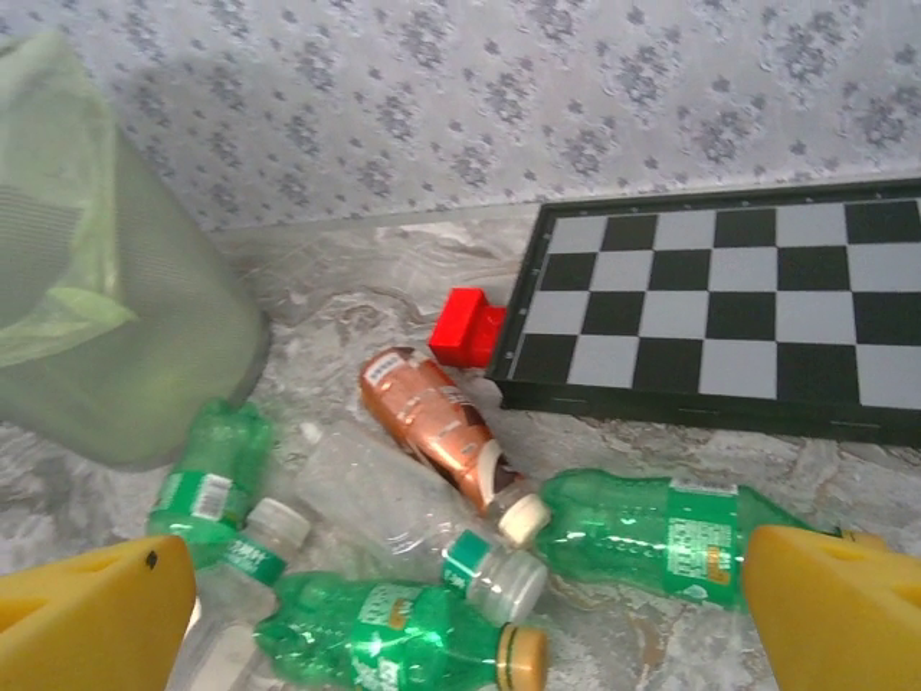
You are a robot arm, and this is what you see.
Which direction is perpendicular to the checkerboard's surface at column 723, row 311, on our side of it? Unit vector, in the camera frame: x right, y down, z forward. (-0.34, -0.60, -0.73)
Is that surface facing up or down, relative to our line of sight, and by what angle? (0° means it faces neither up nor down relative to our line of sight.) up by 40 deg
